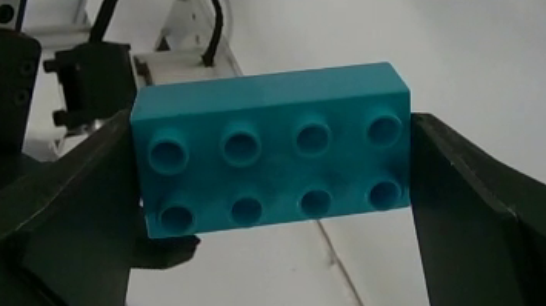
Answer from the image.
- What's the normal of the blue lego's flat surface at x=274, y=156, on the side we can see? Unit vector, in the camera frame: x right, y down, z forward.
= [0.09, 0.37, -0.93]
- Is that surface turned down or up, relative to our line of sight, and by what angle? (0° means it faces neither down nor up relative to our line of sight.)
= Down by 22 degrees
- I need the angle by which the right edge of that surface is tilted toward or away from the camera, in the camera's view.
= Away from the camera by 6 degrees
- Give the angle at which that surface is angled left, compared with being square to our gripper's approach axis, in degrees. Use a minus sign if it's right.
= -8
